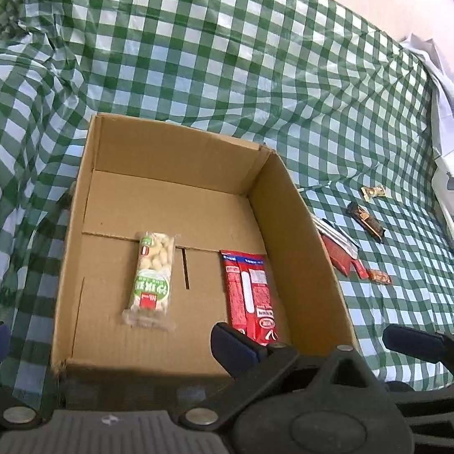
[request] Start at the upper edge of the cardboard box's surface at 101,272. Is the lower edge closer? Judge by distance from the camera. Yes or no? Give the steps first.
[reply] Normal (right, down, forward): x=0.40, y=-0.67, z=-0.63
Result: Yes
